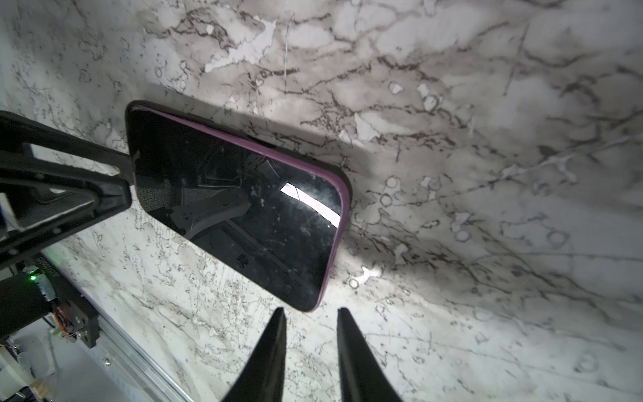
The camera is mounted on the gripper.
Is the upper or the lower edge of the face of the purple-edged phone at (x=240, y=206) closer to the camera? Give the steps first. Normal (right, down, forward): [-0.36, 0.32, -0.87]
Result: the upper edge
